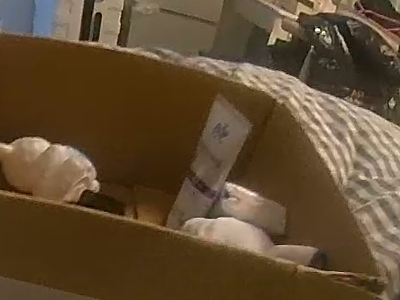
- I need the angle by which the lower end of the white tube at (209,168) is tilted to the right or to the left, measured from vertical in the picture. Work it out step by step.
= Ends: lower (178,231); upper (237,105)
Result: to the left by 25 degrees
